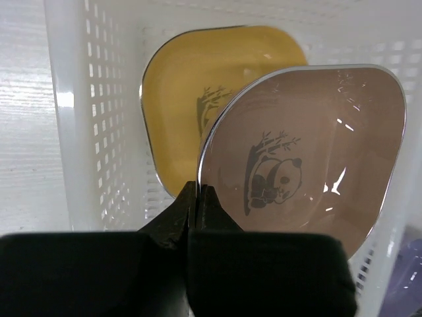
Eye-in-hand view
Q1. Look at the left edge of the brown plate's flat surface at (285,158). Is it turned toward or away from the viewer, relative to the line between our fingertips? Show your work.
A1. Normal (right, down, forward): [0.26, 0.30, -0.92]
Line between the fingertips: [1.00, 0.01, -0.01]
Result: toward the viewer

